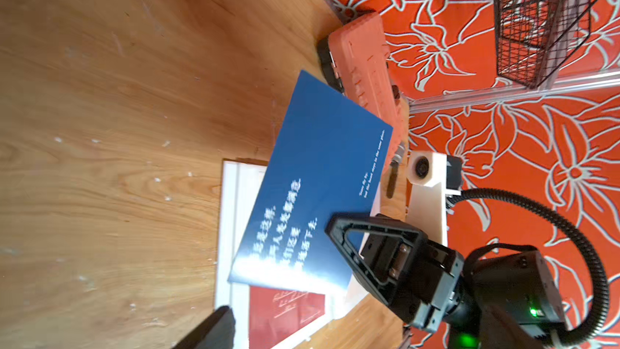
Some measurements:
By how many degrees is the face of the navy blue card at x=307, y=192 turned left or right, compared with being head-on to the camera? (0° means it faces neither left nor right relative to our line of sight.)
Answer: 21° right
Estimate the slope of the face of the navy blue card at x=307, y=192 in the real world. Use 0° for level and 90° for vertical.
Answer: 29°
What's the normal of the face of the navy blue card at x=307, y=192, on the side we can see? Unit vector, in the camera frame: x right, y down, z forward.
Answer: x=0.36, y=0.06, z=-0.93
